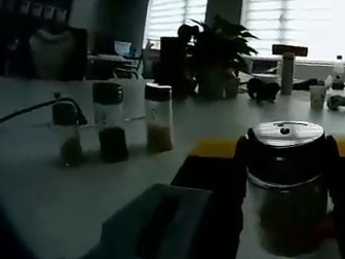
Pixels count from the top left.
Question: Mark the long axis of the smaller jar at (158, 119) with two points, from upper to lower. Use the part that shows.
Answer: (159, 84) and (160, 153)

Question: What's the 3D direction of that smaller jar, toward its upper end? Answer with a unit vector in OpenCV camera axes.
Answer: (0.03, -0.93, -0.37)

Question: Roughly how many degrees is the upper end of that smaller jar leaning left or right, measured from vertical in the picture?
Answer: left by 1 deg

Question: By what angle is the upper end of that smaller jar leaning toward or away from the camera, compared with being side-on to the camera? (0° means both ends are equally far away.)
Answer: toward the camera by 20 deg

